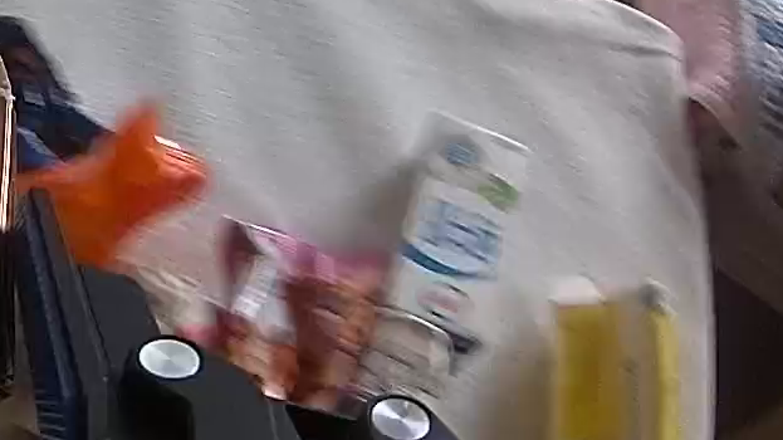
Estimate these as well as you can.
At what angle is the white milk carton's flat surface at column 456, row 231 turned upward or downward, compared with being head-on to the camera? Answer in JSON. {"direction": "up", "degrees": 31}
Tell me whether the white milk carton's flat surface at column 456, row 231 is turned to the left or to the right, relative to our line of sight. Right
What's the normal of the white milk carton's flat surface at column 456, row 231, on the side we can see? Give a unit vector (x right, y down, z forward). [0.34, -0.48, -0.81]
